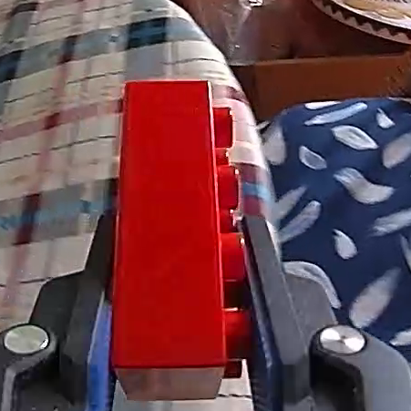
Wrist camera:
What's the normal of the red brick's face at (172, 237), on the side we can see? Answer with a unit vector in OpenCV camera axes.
(0.01, -0.54, -0.84)
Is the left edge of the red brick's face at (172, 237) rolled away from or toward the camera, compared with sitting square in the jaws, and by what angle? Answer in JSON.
{"direction": "away", "degrees": 2}
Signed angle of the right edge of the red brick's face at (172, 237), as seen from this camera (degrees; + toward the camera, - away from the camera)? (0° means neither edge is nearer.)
3
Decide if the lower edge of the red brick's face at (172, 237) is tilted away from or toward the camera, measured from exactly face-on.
Toward
